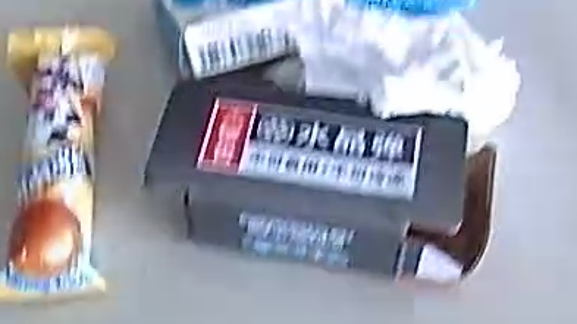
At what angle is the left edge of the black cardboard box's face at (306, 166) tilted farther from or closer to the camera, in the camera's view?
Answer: 0 degrees.
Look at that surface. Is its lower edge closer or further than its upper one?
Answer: Closer.
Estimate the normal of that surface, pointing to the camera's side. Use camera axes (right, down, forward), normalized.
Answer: [-0.02, -0.60, -0.80]
